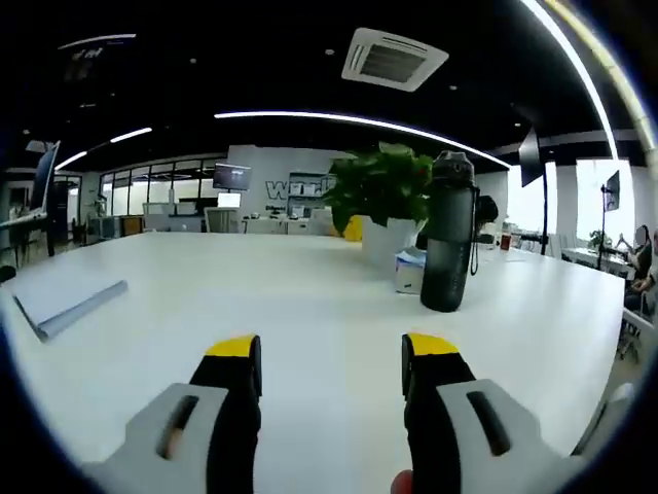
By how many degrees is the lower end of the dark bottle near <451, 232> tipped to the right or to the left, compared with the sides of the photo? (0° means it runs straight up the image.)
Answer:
4° left.
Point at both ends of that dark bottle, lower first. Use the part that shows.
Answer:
<439, 311> and <451, 151>
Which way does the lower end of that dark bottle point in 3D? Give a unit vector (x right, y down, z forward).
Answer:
x=-0.04, y=0.99, z=0.14
